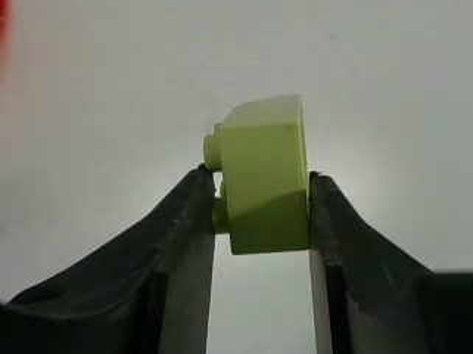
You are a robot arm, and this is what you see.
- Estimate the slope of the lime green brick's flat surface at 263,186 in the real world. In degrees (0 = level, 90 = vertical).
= 36 degrees
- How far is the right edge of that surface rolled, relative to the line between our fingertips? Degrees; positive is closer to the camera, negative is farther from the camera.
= 5
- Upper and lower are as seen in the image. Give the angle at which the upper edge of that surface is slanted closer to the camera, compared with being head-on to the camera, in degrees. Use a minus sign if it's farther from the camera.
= 18
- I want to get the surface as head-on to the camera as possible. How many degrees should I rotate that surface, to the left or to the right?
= Turn it right by 8 degrees
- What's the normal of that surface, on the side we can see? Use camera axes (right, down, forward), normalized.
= [-0.17, 0.29, -0.94]
